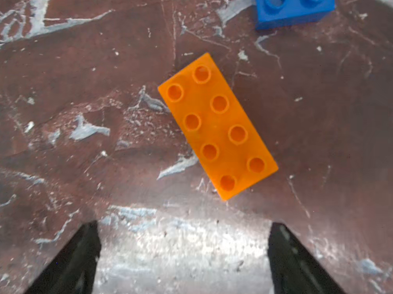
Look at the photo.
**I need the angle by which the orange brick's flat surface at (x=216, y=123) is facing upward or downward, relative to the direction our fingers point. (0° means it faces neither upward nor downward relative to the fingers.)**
Upward by 35°

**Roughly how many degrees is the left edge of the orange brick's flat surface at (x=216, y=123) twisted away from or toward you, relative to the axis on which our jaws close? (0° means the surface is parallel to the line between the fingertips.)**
Away from me by 12°

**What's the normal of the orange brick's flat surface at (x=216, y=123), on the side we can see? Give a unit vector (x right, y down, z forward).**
x=-0.16, y=0.05, z=-0.99

